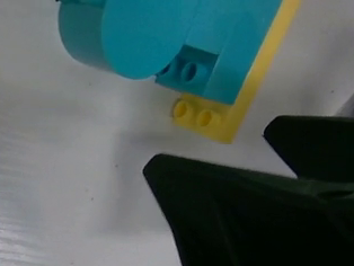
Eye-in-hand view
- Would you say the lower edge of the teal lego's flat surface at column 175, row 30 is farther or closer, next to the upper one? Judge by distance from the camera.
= Farther
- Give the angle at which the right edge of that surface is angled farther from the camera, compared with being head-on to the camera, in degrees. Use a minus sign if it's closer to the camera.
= 40
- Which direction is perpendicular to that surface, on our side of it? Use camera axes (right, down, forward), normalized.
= [0.63, 0.33, -0.70]
